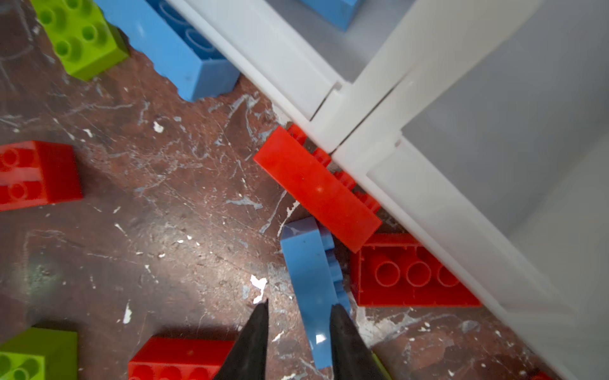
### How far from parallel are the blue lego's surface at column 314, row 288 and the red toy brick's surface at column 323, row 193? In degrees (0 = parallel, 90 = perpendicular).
1°

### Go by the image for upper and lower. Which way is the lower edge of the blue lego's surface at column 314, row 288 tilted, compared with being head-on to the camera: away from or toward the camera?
Away

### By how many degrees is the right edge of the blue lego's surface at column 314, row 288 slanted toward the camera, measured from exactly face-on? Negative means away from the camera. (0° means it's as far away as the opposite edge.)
-3

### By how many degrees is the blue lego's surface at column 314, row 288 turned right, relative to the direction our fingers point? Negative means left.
-3

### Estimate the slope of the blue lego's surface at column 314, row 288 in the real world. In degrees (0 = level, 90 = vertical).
0°

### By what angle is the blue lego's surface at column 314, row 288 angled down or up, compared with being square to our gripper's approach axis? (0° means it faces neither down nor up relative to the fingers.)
Up by 21°

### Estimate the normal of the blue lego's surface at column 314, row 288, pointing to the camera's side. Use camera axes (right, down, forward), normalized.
[0.00, 0.09, -1.00]

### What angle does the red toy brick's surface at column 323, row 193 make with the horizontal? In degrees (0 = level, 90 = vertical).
1°

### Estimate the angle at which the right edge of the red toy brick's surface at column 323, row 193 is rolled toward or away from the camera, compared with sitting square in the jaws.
Toward by 1°

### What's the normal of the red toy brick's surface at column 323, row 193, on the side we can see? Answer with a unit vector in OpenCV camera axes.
[0.02, 0.08, -1.00]

